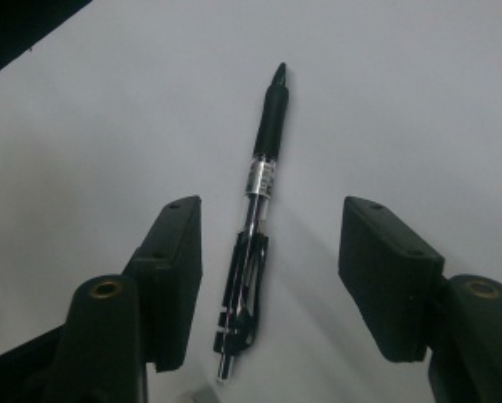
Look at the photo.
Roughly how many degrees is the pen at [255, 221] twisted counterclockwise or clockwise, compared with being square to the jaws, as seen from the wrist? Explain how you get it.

Ends: upper [280, 64]; lower [228, 383]
Axis, lower to upper (right, down, forward): [0.16, -0.94, 0.32]
Fingers: [-0.05, -0.31, 0.95]
Result: Clockwise by 12°

